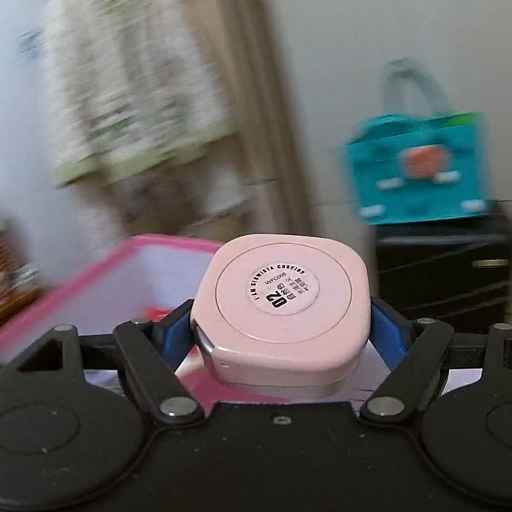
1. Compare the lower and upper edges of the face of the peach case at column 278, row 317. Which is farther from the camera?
upper
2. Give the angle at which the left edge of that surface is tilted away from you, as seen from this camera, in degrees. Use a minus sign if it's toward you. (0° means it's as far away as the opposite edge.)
2
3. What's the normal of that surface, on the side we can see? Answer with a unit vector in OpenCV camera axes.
(-0.07, -0.68, -0.73)
